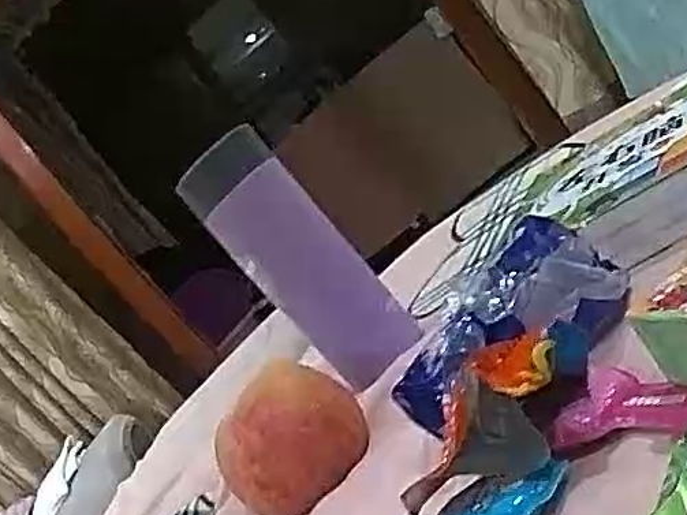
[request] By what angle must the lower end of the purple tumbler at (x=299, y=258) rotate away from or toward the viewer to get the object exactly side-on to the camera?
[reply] Turn it toward the viewer by 2 degrees
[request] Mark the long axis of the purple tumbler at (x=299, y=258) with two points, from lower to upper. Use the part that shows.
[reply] (x=396, y=363) and (x=205, y=152)
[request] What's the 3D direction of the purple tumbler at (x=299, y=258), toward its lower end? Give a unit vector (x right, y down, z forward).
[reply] x=0.68, y=0.73, z=0.07
